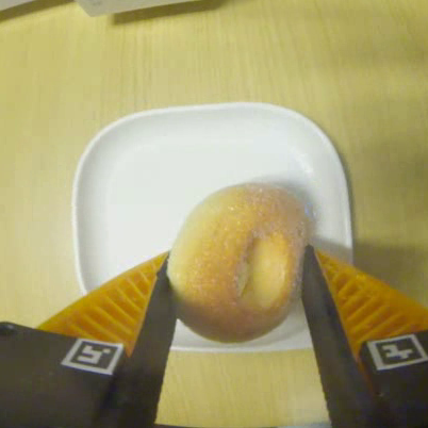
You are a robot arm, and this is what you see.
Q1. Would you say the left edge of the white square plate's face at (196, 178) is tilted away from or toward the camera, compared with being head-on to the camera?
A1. away

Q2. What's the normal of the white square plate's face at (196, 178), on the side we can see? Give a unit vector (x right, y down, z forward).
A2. x=-0.17, y=0.07, z=-0.98

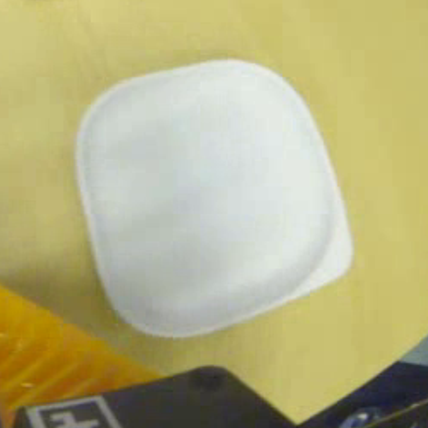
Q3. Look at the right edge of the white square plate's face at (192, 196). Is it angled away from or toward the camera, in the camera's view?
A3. away

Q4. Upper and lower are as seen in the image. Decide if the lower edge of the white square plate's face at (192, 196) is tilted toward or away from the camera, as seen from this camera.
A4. toward

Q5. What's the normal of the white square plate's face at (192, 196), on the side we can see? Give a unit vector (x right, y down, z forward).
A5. x=0.44, y=-0.18, z=-0.88

